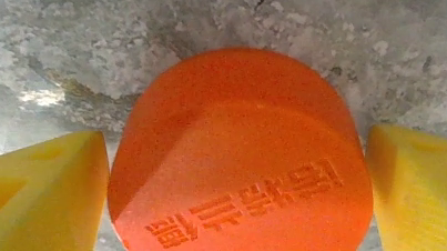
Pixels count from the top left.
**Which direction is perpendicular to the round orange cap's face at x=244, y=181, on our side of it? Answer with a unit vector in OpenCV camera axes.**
(0.01, 0.66, -0.75)

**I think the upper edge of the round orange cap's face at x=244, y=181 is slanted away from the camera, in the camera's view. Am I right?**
no

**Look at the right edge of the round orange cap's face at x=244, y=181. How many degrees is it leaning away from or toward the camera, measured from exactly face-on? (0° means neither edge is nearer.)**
away by 4 degrees

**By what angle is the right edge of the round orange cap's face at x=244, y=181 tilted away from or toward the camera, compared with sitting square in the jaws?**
away by 1 degree

